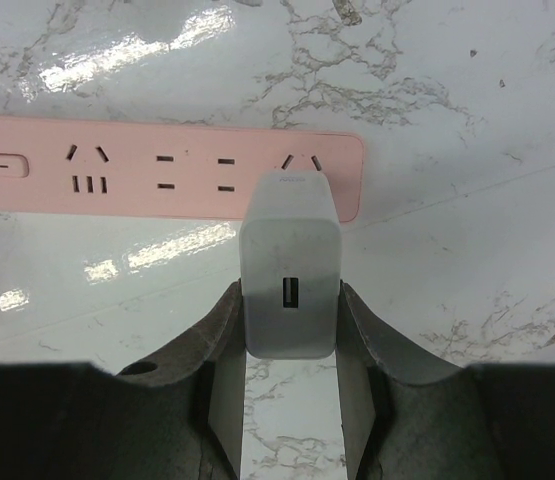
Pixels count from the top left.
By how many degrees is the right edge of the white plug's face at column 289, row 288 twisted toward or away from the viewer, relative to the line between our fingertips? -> 0°
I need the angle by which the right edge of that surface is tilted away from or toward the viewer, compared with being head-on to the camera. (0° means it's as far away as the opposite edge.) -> 1° toward
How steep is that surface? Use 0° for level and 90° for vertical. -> 7°
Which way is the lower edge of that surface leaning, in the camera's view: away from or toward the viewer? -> away
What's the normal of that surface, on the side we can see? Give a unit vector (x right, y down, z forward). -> (-0.04, 0.40, -0.92)
